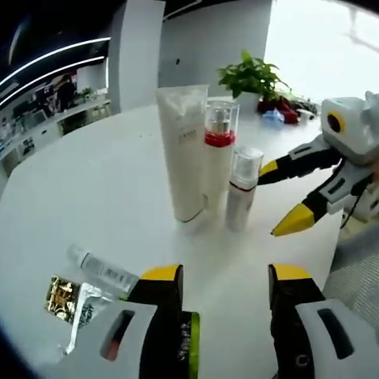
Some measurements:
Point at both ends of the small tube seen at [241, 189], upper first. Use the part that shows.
[249, 147] and [233, 231]

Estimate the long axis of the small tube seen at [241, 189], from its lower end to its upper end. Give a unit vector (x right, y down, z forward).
[-0.03, -0.82, -0.57]

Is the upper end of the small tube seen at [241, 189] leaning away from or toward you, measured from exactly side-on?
toward

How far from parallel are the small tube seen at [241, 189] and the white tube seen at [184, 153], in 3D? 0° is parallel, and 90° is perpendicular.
3°

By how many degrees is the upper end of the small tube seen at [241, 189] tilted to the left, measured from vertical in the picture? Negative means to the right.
-10

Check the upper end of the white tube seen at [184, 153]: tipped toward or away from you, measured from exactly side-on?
toward

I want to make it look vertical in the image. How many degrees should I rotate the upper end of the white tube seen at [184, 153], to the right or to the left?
turn it right by 3°

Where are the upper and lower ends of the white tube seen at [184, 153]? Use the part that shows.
[182, 86] and [190, 221]

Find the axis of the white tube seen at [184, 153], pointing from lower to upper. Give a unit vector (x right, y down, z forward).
[-0.06, -0.79, -0.61]

